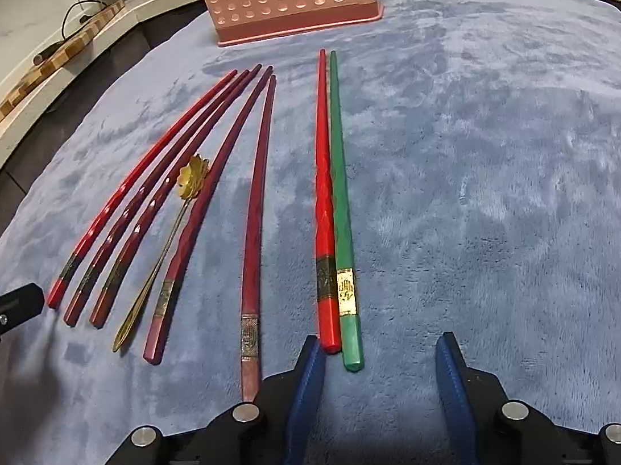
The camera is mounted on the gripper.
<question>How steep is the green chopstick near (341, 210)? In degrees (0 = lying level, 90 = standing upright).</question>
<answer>1 degree</answer>
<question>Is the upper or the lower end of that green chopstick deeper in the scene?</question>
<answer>The upper end</answer>
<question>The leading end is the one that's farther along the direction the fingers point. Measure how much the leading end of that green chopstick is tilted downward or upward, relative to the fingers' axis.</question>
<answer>42 degrees upward</answer>
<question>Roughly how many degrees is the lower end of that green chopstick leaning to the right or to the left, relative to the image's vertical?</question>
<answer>4 degrees to the right</answer>
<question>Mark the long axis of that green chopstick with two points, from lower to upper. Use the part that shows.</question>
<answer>(354, 371) and (333, 51)</answer>
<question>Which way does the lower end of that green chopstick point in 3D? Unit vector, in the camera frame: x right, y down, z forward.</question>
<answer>x=0.01, y=0.79, z=-0.61</answer>
